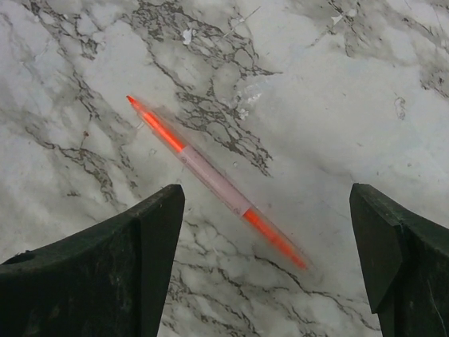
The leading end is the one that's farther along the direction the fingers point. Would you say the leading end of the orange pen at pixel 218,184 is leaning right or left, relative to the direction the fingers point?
Left.
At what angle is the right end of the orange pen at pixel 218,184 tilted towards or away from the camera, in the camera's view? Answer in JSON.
{"direction": "towards", "degrees": 4}
